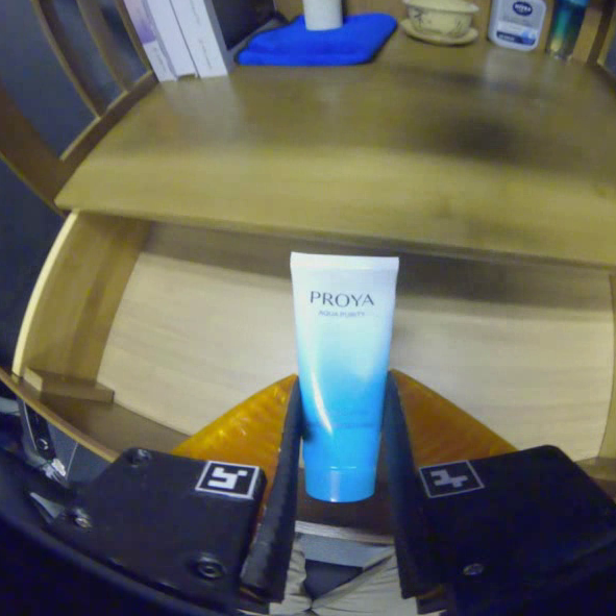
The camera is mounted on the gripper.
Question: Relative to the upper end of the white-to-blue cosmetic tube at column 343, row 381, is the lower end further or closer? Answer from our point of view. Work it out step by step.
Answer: Ends: lower column 340, row 503; upper column 346, row 253
Axis, upper to lower (right, down, forward): [-0.02, 0.99, 0.16]
Result: further

